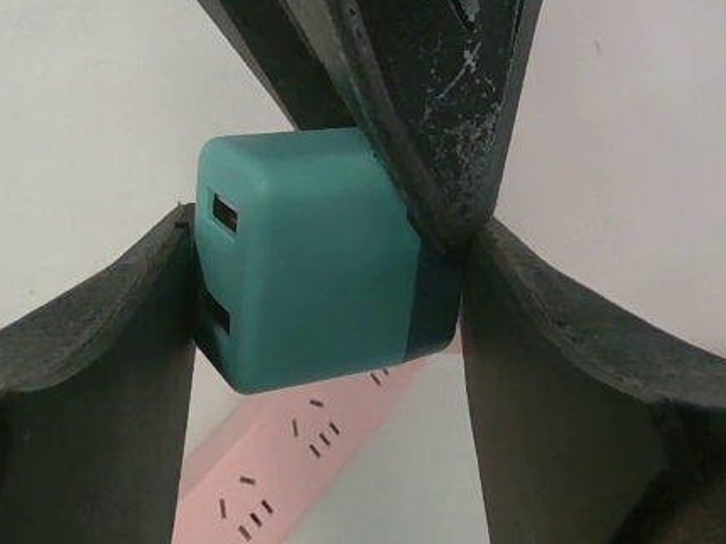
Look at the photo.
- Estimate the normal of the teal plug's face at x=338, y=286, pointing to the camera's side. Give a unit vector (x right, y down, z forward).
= x=0.45, y=0.37, z=-0.81
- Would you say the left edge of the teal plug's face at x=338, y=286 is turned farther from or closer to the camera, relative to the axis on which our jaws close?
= closer
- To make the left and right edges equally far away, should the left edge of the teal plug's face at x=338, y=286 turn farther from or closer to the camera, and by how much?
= turn it farther from the camera by 27 deg
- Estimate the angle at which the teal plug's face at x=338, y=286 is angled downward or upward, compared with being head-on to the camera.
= down by 25 deg
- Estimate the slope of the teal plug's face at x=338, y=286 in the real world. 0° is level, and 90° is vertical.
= 28 deg
